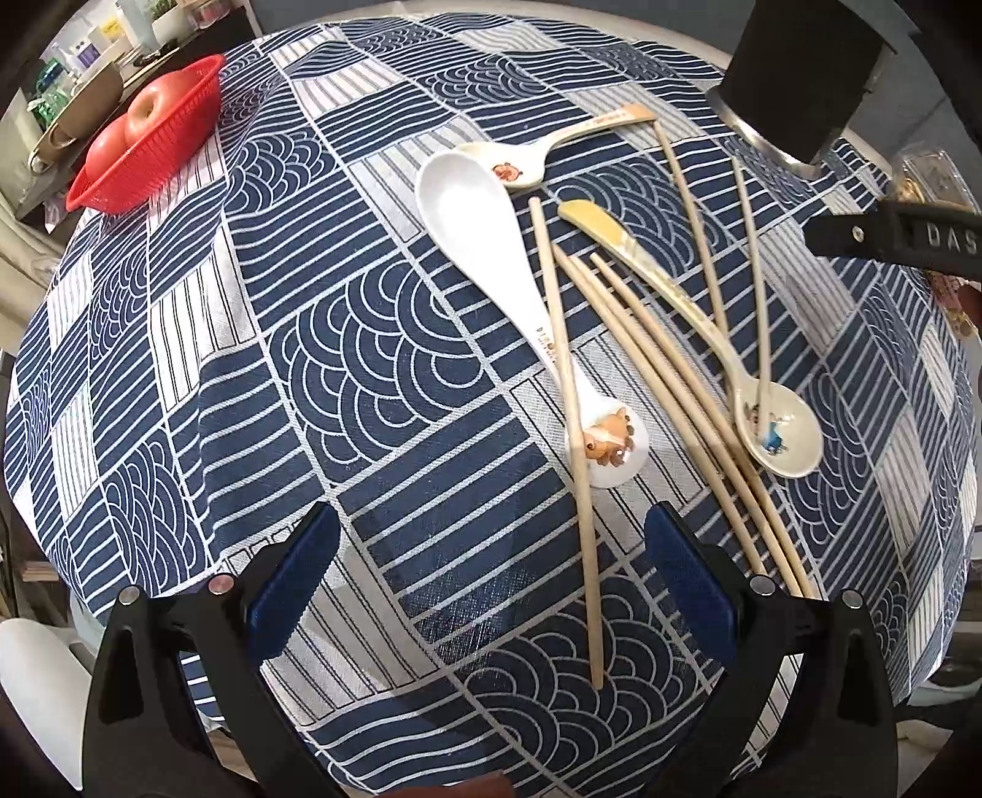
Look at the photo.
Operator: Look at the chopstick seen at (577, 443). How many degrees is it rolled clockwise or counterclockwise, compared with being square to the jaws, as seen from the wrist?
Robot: CCW by 7 deg.
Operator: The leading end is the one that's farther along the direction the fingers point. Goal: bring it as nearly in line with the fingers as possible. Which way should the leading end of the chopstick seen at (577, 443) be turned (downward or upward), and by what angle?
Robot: Turn it down by 63 deg.
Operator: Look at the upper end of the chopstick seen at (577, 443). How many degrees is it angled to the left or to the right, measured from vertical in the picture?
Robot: Left by 7 deg.
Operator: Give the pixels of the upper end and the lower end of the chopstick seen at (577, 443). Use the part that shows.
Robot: (531, 197) and (596, 689)
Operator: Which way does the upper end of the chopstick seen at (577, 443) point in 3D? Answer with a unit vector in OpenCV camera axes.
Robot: (-0.11, -0.97, 0.21)
